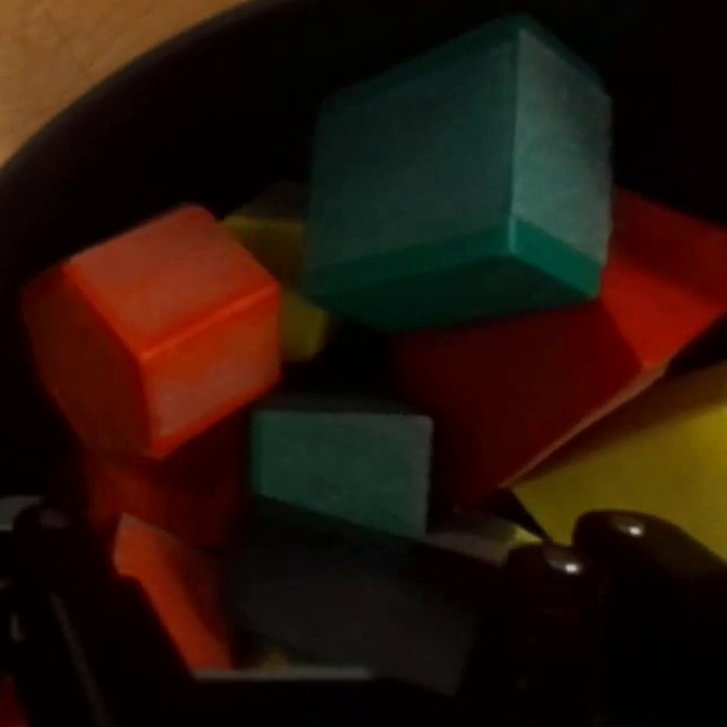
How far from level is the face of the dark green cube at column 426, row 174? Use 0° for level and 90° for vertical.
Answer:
46°
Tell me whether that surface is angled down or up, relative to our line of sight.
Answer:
up
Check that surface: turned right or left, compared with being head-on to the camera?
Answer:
left
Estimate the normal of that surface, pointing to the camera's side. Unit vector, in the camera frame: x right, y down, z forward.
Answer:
(-0.50, -0.18, -0.85)
